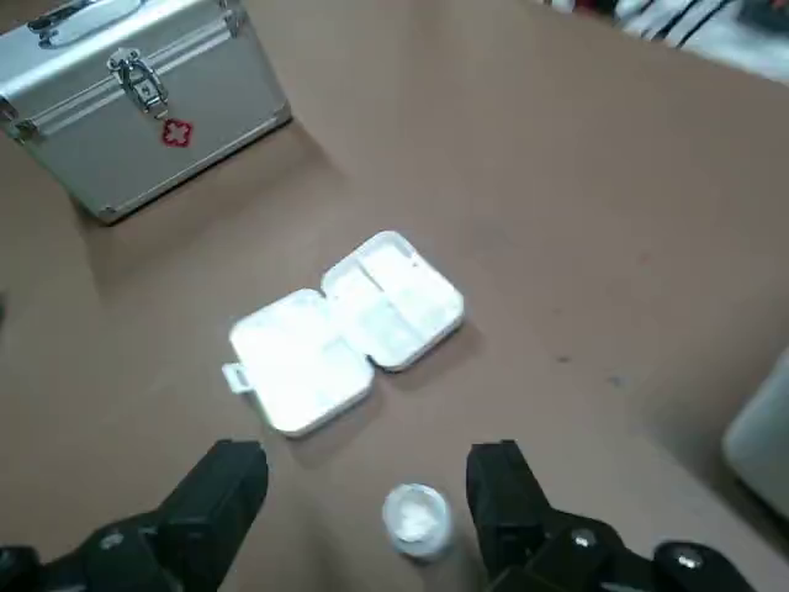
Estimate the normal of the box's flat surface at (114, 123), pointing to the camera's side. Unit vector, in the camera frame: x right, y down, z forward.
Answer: [0.53, 0.60, -0.60]
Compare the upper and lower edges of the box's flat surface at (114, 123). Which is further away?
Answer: The lower edge.
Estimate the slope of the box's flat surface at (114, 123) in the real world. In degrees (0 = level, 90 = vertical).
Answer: 90°.
